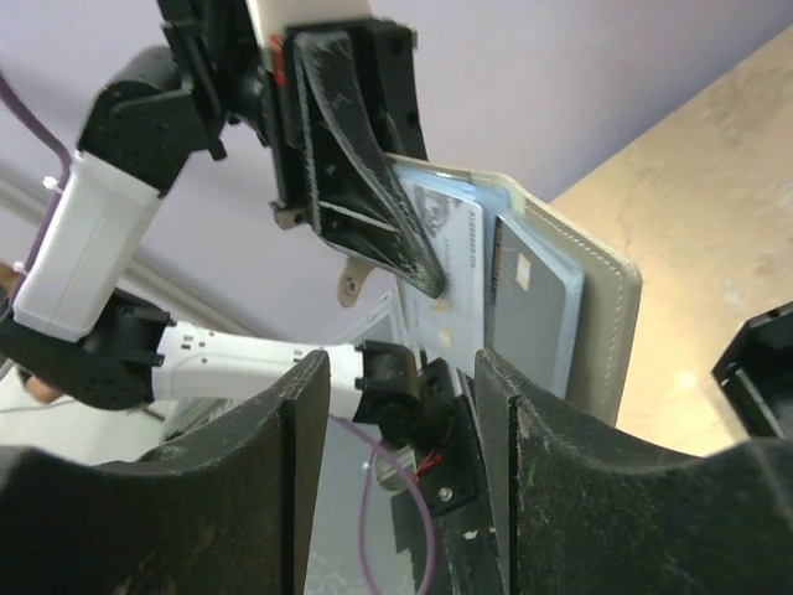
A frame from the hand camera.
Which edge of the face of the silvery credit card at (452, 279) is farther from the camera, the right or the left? Left
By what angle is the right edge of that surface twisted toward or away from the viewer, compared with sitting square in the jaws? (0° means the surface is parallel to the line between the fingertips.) Toward by 53 degrees
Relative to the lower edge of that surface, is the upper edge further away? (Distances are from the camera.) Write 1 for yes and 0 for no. 0
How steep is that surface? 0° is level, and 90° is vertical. 53 degrees
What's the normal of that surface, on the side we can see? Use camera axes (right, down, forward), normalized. x=-0.80, y=0.35, z=-0.49
